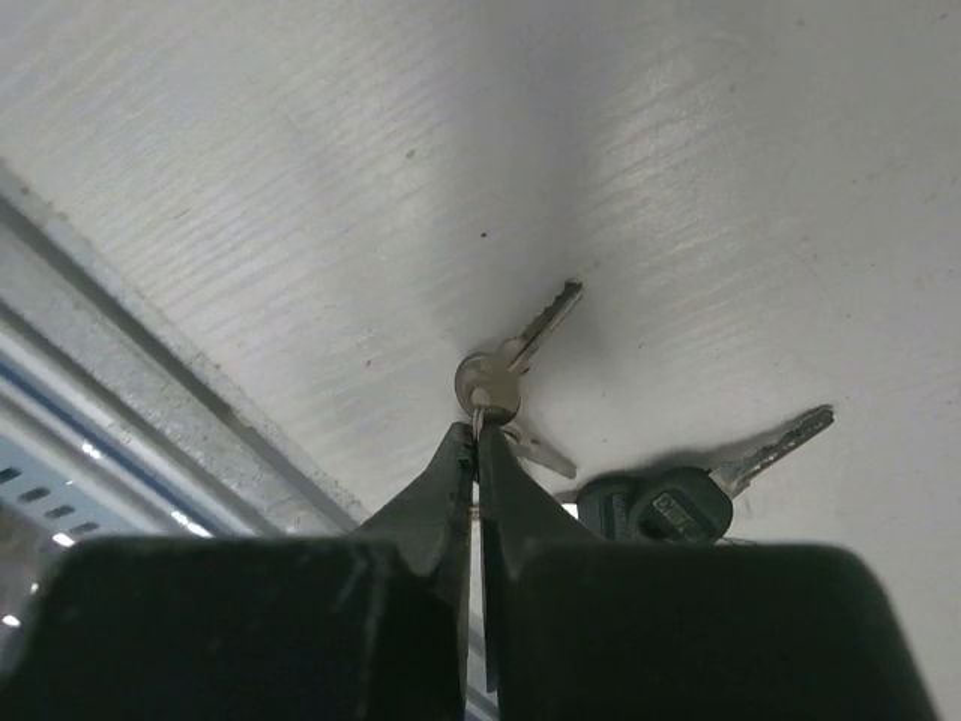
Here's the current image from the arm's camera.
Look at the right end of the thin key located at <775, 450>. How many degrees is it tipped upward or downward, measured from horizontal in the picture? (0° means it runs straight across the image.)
up by 34°
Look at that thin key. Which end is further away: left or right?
left
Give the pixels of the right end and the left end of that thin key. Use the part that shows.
<833, 410> and <719, 487>
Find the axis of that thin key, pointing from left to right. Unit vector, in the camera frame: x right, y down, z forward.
[0.64, -0.64, -0.43]
